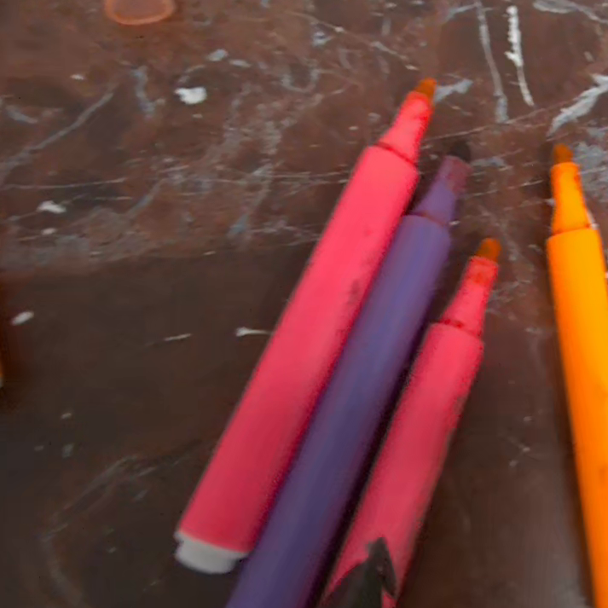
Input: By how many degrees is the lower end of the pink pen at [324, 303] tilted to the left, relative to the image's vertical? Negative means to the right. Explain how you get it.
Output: Ends: lower [198, 570]; upper [431, 79]
Result: 25
